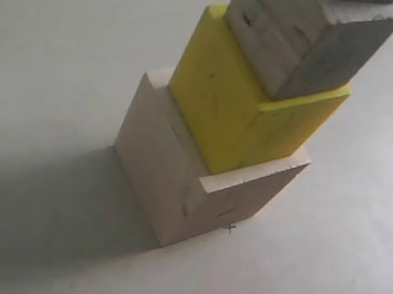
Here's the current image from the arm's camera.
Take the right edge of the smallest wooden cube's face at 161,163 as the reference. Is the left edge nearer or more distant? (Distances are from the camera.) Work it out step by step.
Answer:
Normal (right, down, forward): (-0.83, 0.19, -0.52)
Result: more distant
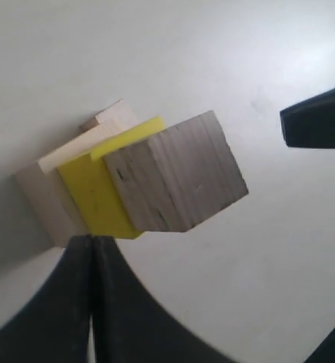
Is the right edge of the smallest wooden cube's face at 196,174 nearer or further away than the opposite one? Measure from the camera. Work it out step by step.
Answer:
Normal (right, down, forward): (0.57, -0.12, -0.81)
Result: further away
